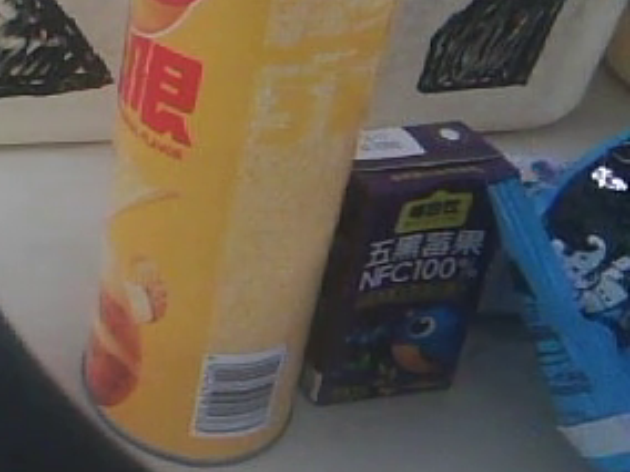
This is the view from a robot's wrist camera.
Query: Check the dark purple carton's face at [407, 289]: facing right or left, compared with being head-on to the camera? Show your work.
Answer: Normal (right, down, forward): [0.43, 0.63, -0.64]
Result: Right
